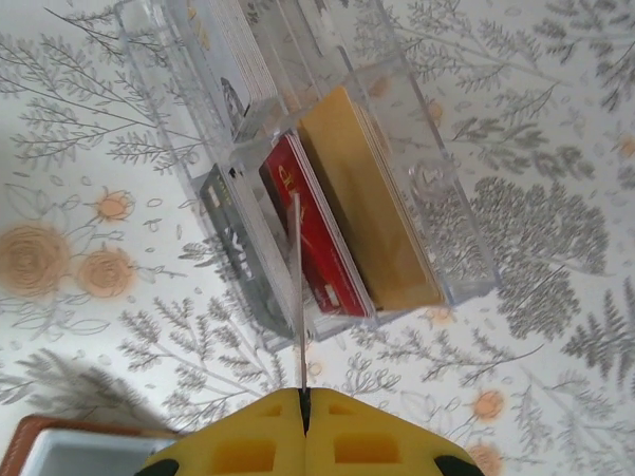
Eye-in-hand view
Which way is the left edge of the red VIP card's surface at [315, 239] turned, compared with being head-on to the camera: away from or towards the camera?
away

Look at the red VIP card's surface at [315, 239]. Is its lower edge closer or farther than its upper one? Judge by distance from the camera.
farther

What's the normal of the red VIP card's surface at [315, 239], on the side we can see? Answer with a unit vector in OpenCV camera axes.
x=-0.84, y=0.37, z=-0.40

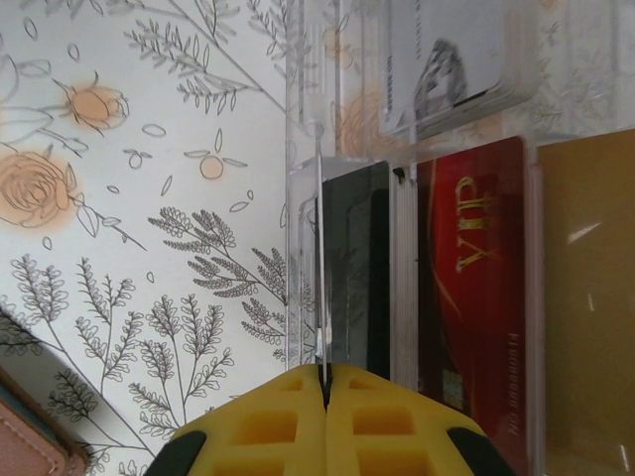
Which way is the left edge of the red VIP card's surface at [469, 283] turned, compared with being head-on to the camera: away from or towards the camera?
away

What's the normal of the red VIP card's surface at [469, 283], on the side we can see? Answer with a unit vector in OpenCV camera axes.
x=-0.79, y=-0.05, z=-0.61

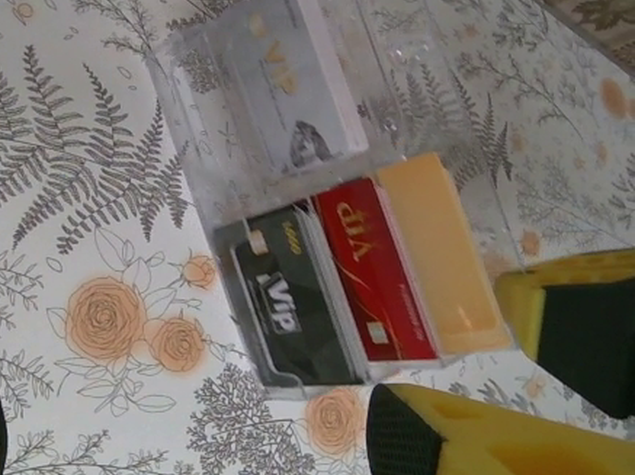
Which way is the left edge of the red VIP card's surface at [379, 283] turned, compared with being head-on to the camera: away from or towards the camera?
away

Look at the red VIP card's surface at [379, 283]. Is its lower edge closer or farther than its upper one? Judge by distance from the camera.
farther

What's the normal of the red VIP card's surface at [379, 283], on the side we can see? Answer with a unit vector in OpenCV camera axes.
x=-0.41, y=0.24, z=-0.88

